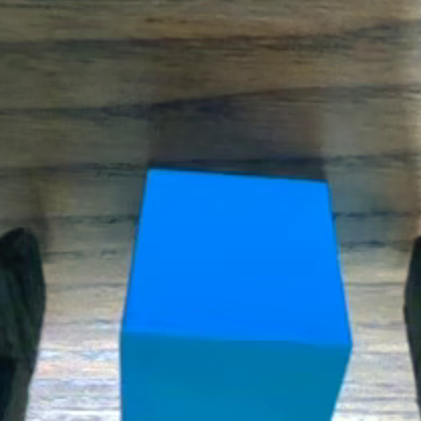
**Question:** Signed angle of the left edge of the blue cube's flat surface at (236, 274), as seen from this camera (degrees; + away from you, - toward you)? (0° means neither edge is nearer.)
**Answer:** -8

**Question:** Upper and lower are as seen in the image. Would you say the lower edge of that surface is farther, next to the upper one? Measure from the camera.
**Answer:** No

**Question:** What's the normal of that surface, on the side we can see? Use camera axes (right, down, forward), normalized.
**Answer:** (0.08, -0.71, -0.70)

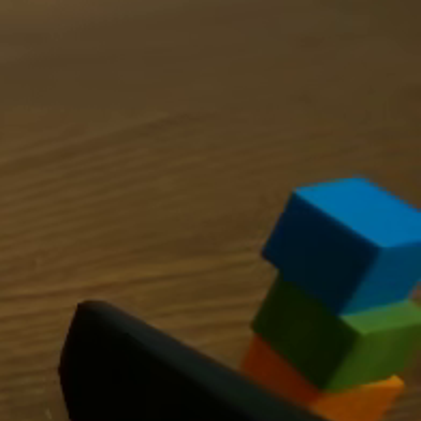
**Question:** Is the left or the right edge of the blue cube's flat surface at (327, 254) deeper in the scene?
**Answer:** The left edge

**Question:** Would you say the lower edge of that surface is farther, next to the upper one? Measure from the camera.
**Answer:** Yes

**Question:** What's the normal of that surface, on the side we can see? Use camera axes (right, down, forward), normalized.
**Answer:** (-0.65, 0.18, -0.74)

